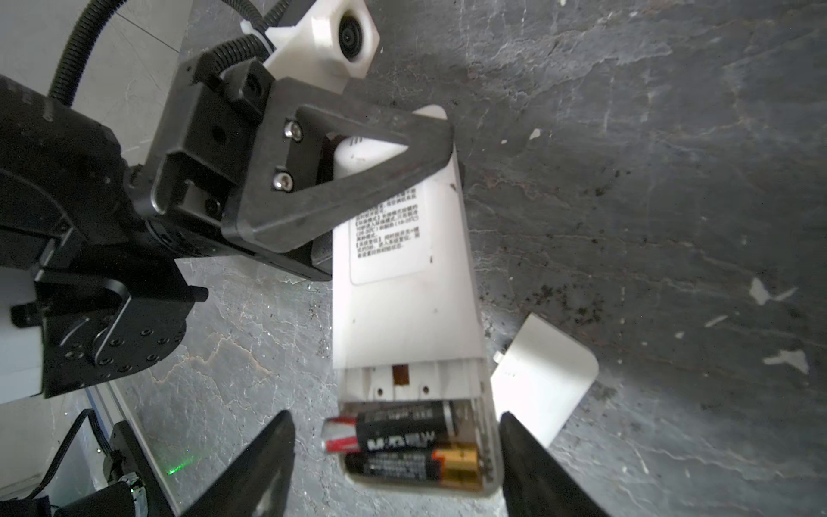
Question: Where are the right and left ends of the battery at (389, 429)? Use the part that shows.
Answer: (454, 420) and (321, 439)

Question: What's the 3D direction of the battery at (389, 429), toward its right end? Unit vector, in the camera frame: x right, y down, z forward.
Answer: x=0.98, y=-0.20, z=-0.09

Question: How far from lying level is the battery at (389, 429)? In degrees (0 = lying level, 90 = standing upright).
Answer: 19 degrees

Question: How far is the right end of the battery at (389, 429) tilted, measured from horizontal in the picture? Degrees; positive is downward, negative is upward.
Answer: -8

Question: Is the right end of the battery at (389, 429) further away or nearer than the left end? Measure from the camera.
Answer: nearer

